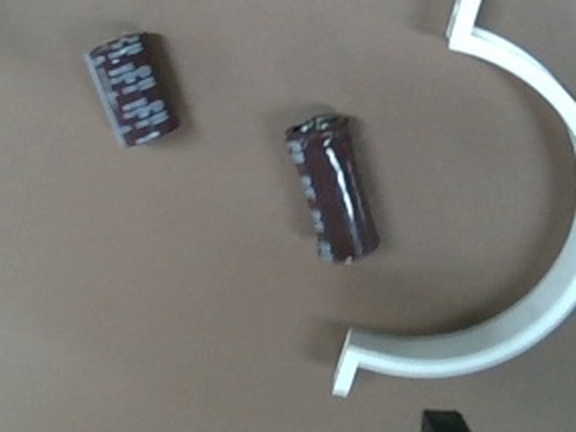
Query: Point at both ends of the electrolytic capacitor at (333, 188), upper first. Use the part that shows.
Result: (312, 117) and (355, 260)
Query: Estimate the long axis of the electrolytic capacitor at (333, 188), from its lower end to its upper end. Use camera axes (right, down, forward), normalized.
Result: (-0.29, -0.93, -0.22)
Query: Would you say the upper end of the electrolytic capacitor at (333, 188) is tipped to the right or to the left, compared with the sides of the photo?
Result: left
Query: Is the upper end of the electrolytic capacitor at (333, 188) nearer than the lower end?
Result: yes
